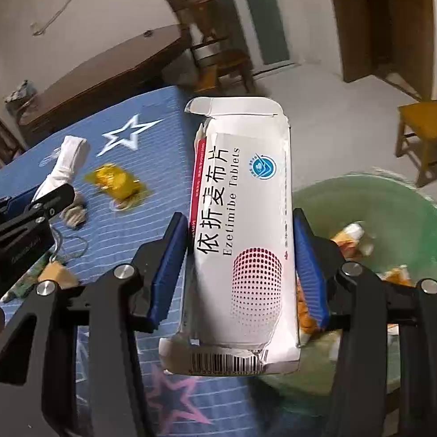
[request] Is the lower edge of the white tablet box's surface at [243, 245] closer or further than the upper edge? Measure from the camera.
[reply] Closer.
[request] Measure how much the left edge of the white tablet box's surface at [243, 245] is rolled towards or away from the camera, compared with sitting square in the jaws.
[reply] Towards by 6°.
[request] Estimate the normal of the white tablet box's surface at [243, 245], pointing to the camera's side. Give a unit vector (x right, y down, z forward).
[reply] [0.03, -0.33, -0.94]
